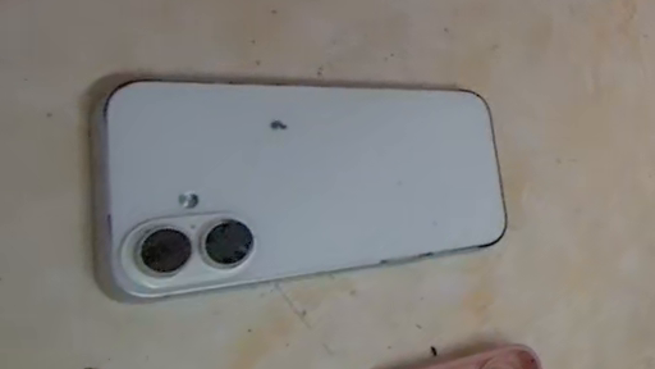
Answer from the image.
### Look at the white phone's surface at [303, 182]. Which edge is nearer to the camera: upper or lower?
lower

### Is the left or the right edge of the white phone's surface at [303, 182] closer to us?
left

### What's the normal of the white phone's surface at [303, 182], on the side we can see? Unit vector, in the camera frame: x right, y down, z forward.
(0.52, -0.28, -0.81)

